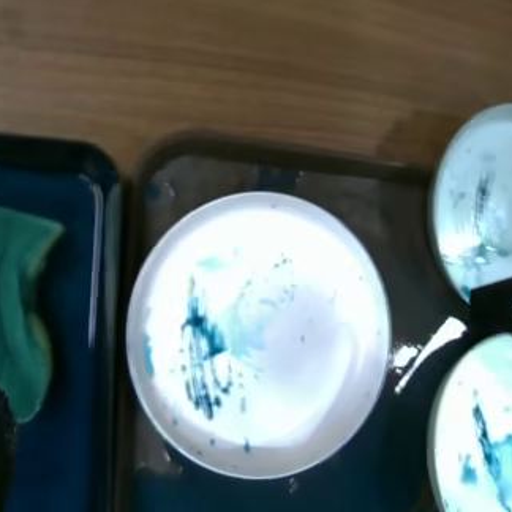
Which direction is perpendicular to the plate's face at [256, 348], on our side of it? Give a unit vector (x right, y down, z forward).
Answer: (0.35, -0.11, -0.93)
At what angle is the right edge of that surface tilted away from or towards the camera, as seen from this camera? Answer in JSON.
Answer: {"direction": "away", "degrees": 21}
